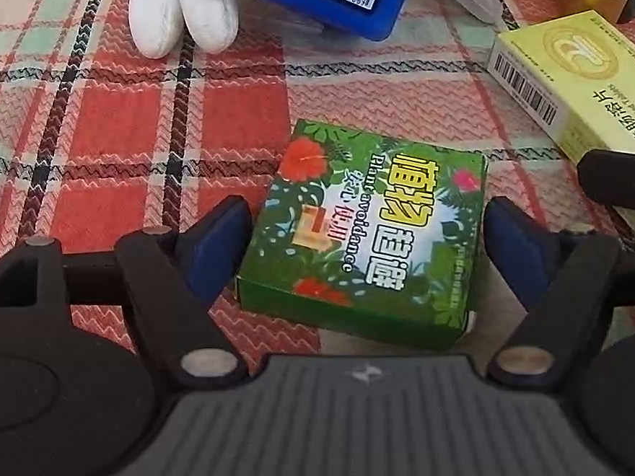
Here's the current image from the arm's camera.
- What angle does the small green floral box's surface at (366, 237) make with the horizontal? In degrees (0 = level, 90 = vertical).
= 3 deg
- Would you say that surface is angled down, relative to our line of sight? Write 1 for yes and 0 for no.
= 0
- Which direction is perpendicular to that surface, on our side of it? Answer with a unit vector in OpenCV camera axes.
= (0.01, -0.49, -0.87)
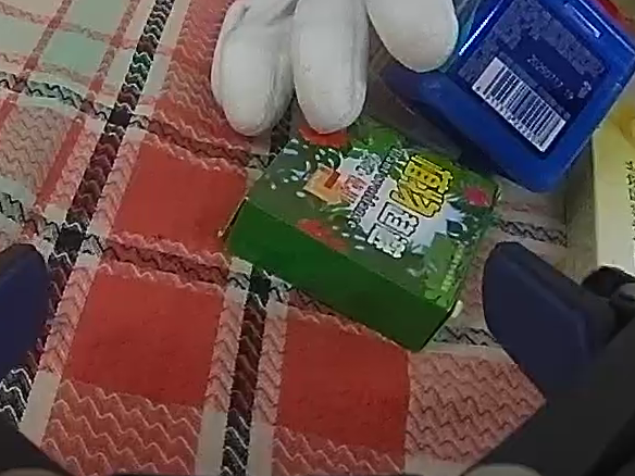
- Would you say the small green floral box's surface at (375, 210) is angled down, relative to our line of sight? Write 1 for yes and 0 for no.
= 0
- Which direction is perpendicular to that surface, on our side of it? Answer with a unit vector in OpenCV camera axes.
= (0.31, -0.65, -0.70)
